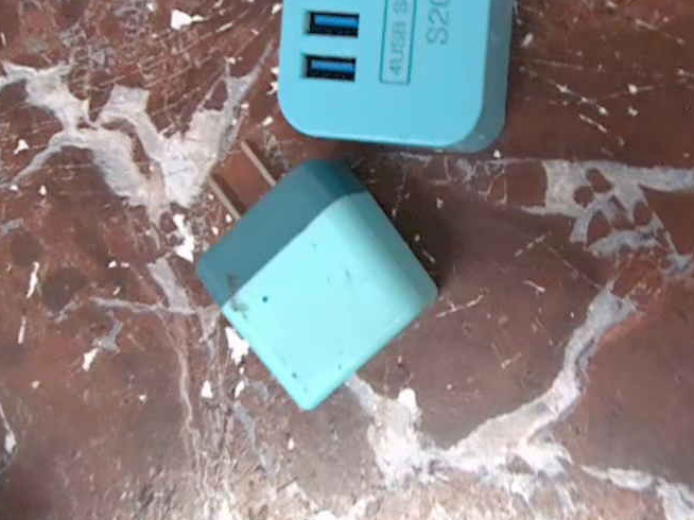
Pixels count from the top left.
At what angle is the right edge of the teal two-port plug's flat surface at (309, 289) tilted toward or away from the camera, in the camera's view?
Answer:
toward by 20°
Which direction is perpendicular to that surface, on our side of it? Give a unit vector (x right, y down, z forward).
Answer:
x=-0.30, y=0.14, z=-0.94
